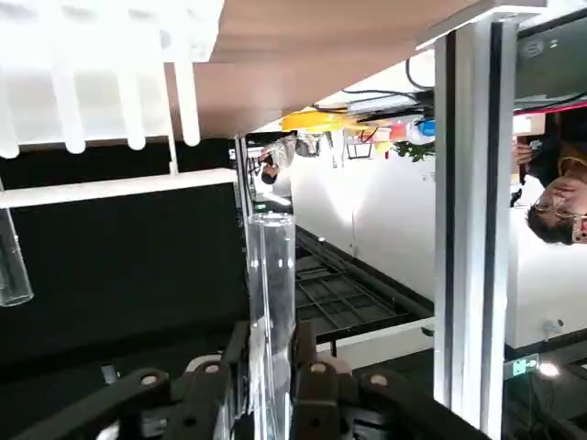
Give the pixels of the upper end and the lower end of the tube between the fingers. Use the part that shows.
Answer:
x=272, y=213 and x=268, y=439
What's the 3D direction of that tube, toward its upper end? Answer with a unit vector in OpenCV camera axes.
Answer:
(0.03, -1.00, -0.09)
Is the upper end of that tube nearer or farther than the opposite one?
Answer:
Nearer
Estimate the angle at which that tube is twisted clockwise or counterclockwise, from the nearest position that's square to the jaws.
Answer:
2° CW
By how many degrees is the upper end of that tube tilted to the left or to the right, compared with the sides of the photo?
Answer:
1° right
